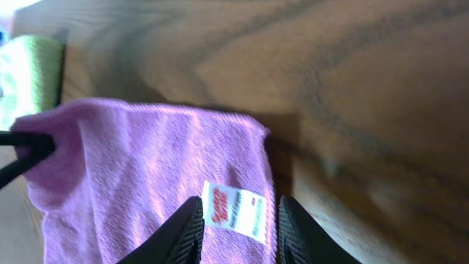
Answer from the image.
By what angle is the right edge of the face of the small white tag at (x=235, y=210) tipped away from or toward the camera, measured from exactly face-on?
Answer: Toward the camera by 36 deg.
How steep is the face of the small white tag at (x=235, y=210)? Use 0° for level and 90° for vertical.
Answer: 4 deg.
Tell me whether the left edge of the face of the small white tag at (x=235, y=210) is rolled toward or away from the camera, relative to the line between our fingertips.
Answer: Away from the camera.
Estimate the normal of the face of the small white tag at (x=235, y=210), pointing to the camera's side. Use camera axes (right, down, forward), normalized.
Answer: x=-0.58, y=-0.09, z=-0.81
